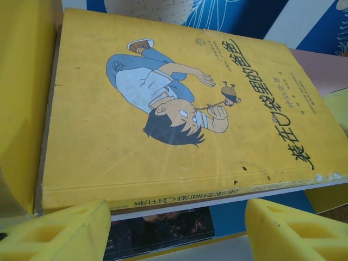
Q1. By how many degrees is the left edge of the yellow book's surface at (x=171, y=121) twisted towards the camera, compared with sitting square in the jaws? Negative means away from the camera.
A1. 18

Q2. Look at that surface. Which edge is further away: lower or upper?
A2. upper

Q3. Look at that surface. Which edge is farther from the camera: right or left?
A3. right

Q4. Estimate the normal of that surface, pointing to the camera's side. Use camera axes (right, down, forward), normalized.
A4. (0.28, -0.52, -0.80)

